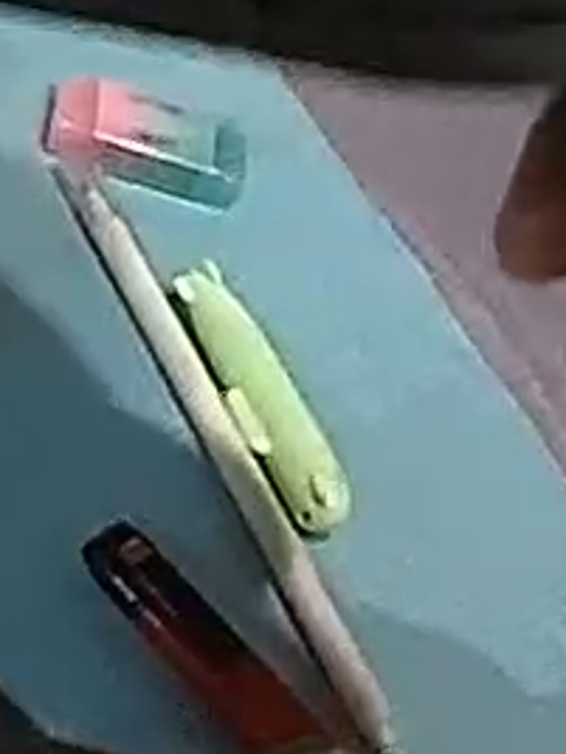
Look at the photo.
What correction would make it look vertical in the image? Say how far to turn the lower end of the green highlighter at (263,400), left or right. Turn it 29° left.
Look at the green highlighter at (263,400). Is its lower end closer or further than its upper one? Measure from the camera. Closer.
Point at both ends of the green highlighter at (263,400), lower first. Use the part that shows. (336,532) and (188,268)
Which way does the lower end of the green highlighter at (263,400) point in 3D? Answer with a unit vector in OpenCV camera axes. (0.48, 0.79, -0.37)
